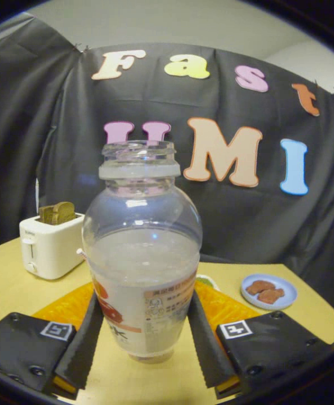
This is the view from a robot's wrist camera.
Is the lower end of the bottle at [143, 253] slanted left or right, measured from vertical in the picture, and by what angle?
right by 2°

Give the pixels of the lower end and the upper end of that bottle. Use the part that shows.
[148, 362] and [140, 140]

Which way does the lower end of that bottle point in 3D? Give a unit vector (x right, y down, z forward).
(0.01, 1.00, 0.02)

